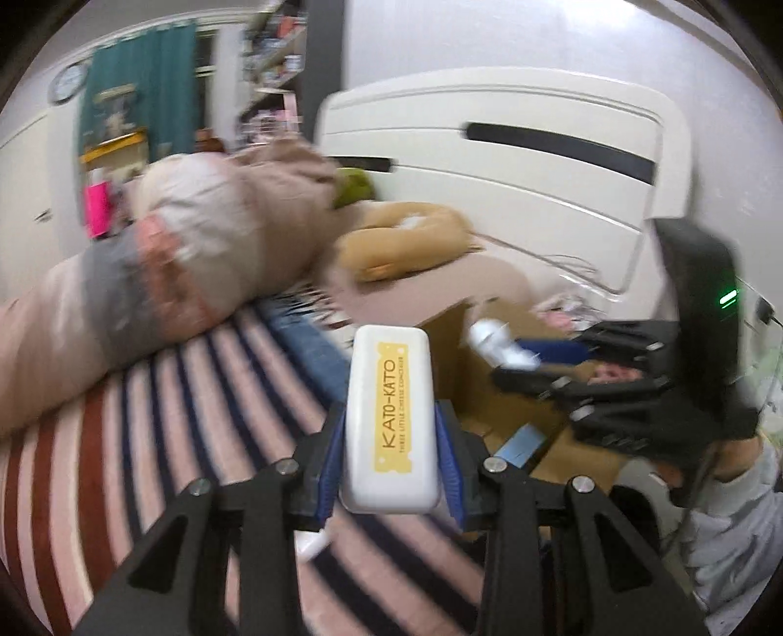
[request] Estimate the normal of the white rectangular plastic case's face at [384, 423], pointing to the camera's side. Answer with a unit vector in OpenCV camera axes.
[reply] x=0.08, y=-0.63, z=-0.77
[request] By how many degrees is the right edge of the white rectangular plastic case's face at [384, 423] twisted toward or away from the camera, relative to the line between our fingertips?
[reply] 4° away
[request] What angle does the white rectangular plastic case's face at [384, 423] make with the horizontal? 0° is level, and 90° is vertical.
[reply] 19°
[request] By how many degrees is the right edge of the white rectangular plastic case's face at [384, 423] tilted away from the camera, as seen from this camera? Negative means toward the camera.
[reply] 4
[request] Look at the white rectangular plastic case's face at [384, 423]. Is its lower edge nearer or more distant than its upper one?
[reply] nearer
